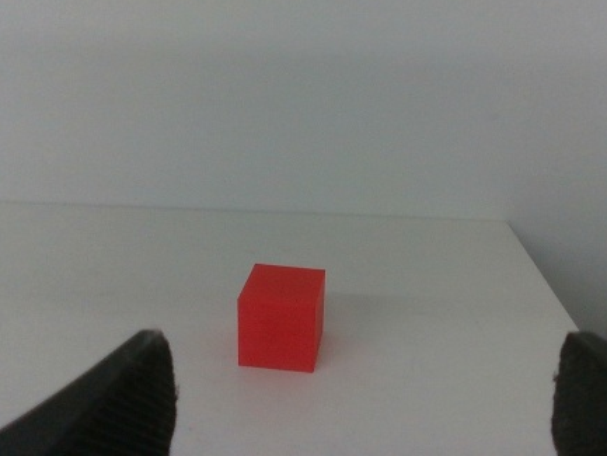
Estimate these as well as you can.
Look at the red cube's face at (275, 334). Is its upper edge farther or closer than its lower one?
closer
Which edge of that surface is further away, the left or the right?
left
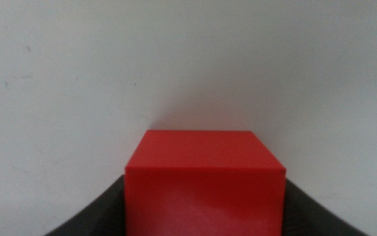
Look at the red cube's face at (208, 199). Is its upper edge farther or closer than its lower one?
closer
